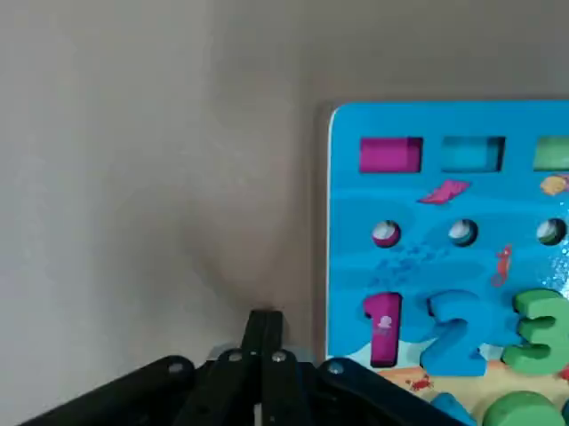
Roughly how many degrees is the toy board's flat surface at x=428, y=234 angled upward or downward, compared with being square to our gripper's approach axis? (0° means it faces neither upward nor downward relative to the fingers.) down by 6°
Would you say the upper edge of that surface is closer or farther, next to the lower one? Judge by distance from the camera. closer
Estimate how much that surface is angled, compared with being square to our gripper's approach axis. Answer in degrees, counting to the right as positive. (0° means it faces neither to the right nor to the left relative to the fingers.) 1
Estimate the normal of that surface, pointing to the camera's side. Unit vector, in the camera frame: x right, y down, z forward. (-0.01, 0.22, -0.98)
